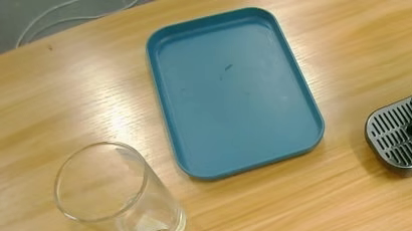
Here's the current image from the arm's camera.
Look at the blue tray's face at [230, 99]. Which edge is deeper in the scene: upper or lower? upper
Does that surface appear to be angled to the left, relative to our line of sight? yes
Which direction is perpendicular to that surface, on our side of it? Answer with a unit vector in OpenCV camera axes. [-0.26, -0.66, -0.71]
